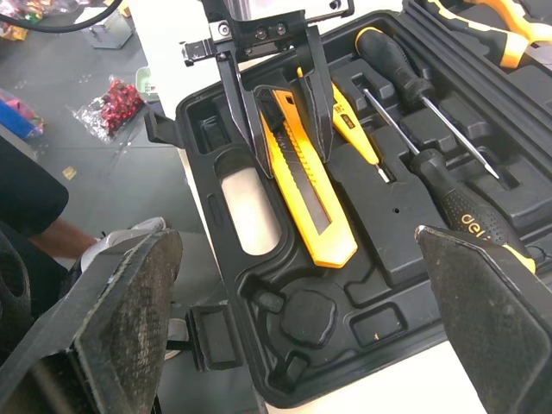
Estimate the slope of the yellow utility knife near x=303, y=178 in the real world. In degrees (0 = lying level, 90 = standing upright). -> 8 degrees
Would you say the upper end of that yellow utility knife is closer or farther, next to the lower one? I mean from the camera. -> farther
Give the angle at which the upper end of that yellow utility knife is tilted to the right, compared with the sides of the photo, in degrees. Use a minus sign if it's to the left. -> -23
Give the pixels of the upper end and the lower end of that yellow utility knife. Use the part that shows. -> x=264, y=87 and x=340, y=267
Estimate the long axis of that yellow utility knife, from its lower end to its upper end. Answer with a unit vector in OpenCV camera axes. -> [-0.30, -0.84, 0.45]
